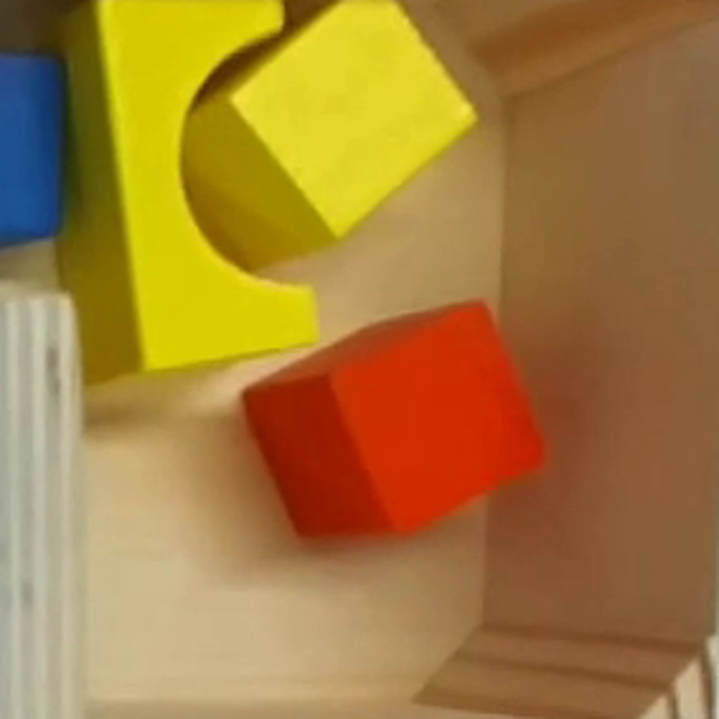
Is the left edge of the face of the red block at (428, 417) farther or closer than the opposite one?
Closer.
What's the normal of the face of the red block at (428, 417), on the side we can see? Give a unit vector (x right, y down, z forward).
x=0.50, y=-0.10, z=-0.86
